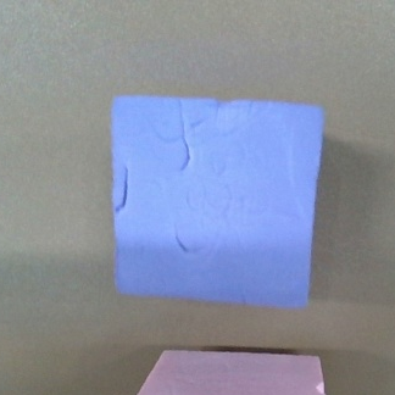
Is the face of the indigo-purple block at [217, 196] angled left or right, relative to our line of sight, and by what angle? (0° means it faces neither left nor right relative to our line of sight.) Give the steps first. Normal (right, down, forward): (-0.14, 0.06, -0.99)
Result: Left by 6 degrees.
